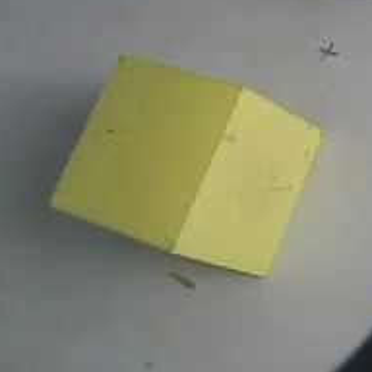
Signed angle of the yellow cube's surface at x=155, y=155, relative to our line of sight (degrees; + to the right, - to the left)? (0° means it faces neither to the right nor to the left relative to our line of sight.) -37
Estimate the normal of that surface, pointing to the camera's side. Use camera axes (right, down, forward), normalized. (-0.57, -0.21, -0.80)
